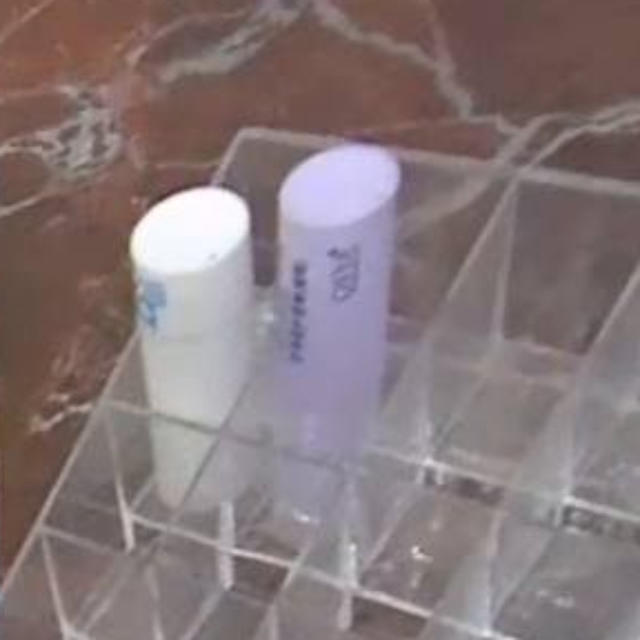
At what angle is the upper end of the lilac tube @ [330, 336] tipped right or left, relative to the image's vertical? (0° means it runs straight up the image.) right by 4 degrees
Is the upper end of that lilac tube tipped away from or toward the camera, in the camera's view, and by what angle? toward by 45 degrees
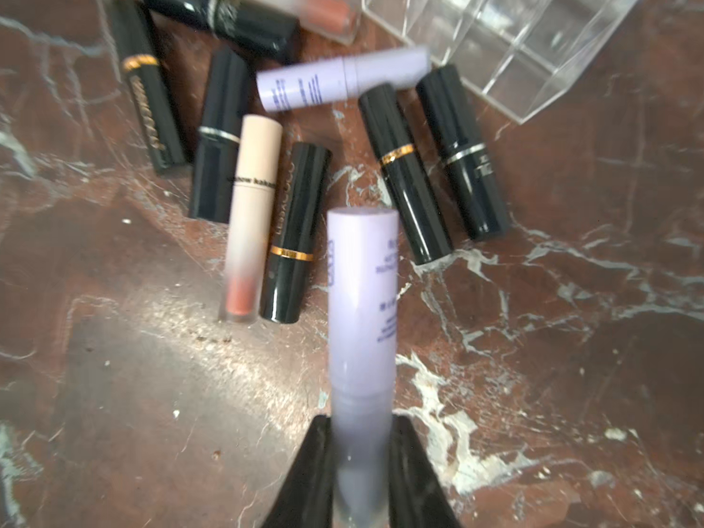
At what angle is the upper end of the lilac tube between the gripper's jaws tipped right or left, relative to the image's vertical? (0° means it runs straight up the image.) right by 1 degree
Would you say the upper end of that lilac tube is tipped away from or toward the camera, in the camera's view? toward
